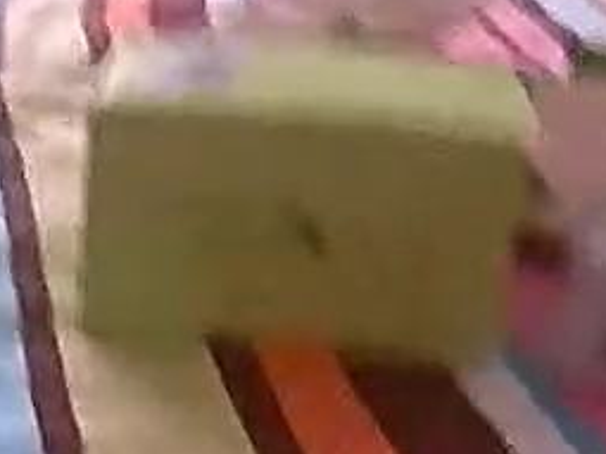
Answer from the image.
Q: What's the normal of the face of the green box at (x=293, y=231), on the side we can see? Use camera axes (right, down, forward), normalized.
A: x=-0.06, y=0.32, z=-0.95
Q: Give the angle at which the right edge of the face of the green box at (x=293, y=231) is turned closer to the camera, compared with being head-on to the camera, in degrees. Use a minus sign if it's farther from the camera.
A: 4
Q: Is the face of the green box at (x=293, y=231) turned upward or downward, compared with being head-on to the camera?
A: down
